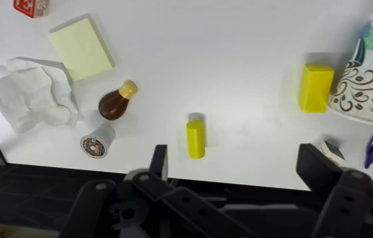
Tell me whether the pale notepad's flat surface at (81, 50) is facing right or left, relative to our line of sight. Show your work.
Normal (right, down, forward): (-0.16, 0.46, -0.87)
Result: left

